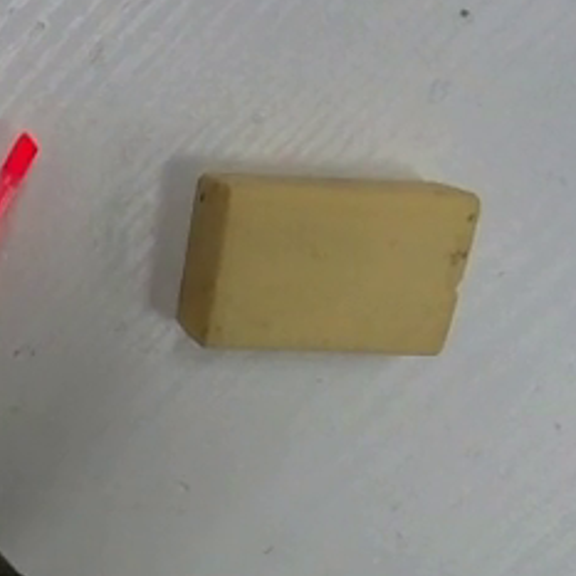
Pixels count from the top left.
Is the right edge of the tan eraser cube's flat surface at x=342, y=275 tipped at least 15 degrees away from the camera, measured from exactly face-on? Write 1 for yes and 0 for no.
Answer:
1
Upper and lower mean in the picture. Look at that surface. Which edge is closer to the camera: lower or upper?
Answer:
The upper edge
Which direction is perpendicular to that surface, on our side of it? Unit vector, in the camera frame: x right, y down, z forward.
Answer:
[0.35, 0.27, -0.90]
